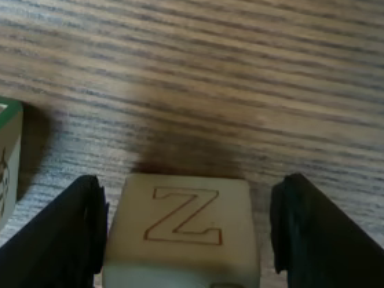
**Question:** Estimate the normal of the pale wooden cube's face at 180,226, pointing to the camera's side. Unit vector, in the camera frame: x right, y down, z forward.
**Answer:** x=0.06, y=-0.87, z=-0.49

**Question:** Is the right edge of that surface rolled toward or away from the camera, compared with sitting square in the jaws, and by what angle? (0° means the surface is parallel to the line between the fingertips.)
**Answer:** 3 deg away from the camera

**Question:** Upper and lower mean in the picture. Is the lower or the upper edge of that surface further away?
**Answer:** the upper edge

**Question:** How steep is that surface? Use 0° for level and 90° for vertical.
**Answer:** 88 deg

